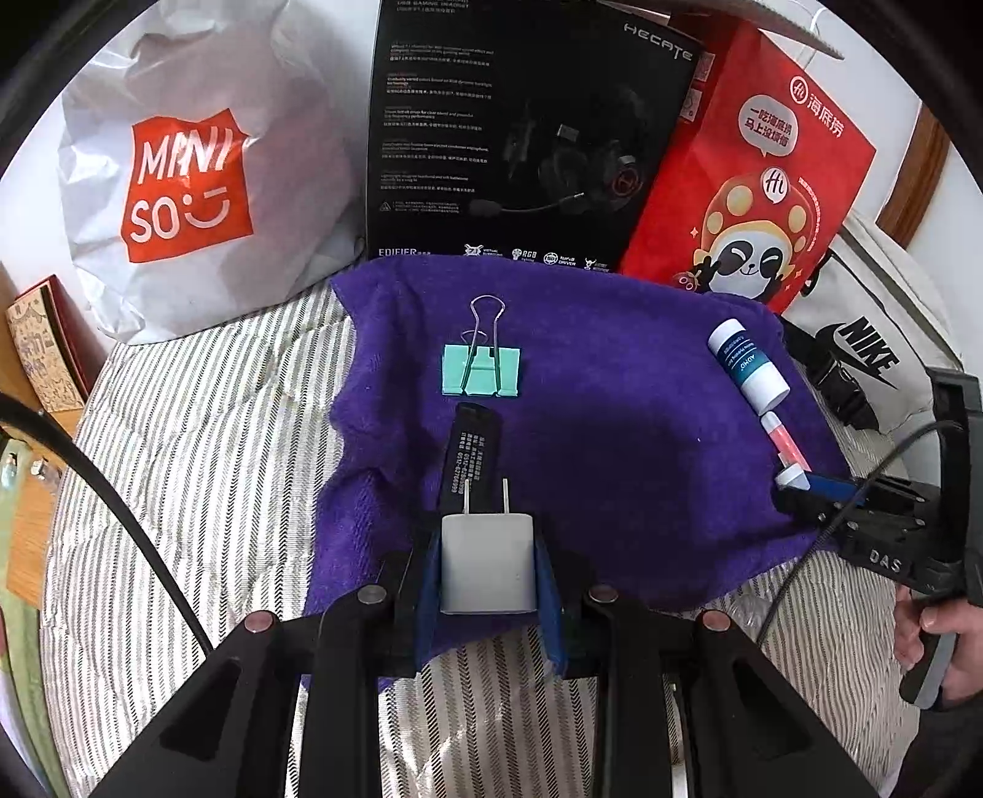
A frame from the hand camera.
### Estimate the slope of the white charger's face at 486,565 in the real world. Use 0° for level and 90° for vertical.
17 degrees

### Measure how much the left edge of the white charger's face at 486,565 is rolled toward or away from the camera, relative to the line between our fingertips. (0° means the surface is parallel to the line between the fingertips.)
away from the camera by 1 degree

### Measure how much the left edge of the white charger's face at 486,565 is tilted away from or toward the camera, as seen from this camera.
0 degrees

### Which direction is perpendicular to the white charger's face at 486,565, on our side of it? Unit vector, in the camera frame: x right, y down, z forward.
(0.01, -0.37, -0.93)

